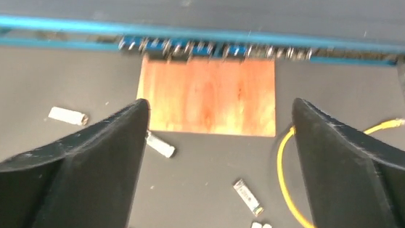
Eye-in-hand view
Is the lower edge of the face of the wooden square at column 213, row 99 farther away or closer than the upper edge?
Closer
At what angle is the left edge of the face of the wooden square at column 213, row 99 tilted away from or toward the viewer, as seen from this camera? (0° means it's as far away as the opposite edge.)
3 degrees toward
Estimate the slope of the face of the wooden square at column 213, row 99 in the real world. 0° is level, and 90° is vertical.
4 degrees
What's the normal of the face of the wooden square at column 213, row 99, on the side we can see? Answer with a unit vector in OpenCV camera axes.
[0.01, -0.19, -0.98]
